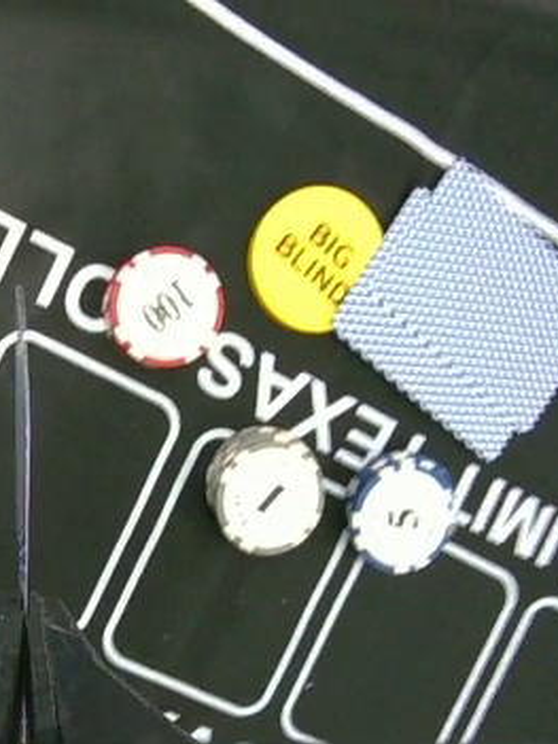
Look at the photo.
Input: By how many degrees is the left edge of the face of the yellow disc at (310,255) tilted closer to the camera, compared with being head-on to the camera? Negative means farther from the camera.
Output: 28
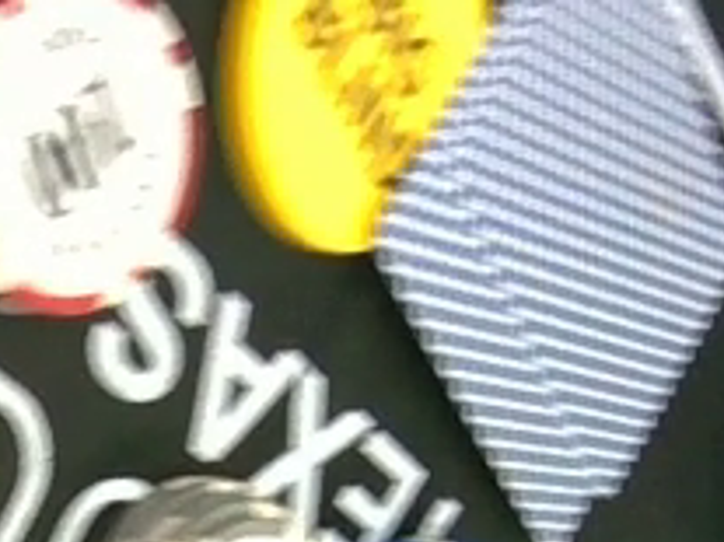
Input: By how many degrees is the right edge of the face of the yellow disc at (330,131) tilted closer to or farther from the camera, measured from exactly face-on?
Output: 49 deg farther
